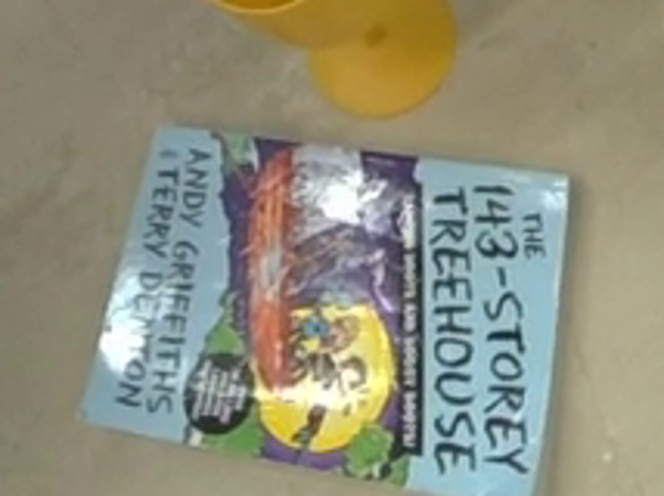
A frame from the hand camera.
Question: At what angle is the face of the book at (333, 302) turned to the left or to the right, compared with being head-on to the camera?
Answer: 15 degrees left

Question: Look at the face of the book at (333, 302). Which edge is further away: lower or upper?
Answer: upper

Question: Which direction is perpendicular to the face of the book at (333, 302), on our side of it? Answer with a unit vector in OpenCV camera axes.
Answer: x=-0.26, y=-0.20, z=-0.94

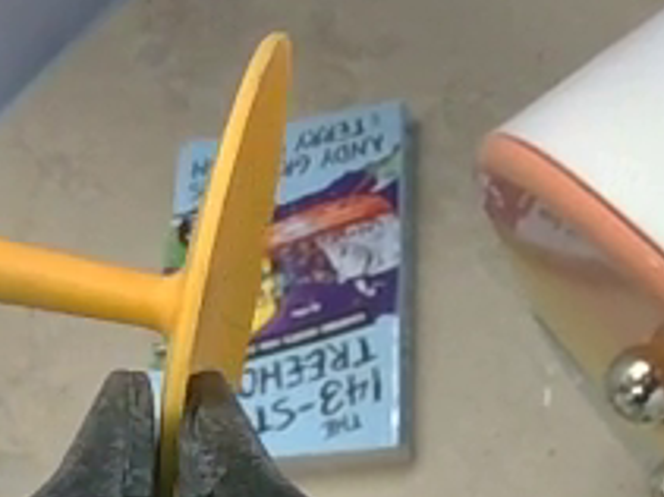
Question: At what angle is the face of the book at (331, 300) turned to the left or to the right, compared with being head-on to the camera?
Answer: 23 degrees left

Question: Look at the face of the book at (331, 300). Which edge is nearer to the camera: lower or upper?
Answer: lower

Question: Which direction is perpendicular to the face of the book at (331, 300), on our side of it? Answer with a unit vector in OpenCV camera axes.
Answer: x=-0.34, y=-0.50, z=-0.79

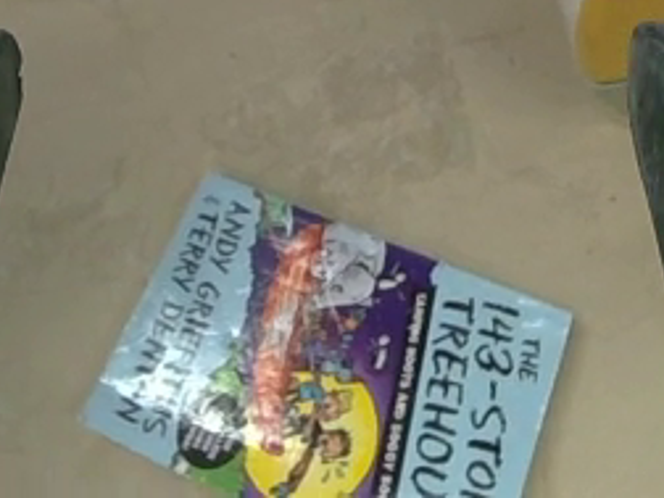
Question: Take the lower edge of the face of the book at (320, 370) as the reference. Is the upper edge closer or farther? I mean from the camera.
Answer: farther

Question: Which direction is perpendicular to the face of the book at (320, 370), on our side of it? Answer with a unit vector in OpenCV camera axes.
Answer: x=-0.14, y=-0.29, z=-0.95

